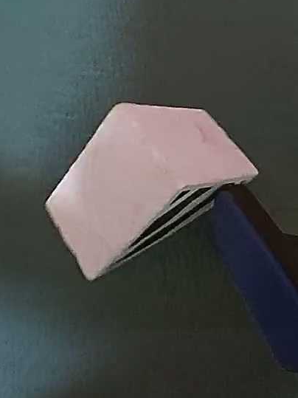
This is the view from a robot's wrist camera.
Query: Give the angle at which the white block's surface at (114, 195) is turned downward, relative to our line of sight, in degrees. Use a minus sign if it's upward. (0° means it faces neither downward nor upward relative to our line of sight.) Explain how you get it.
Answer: Normal (right, down, forward): [-0.60, 0.05, -0.80]
Result: 2
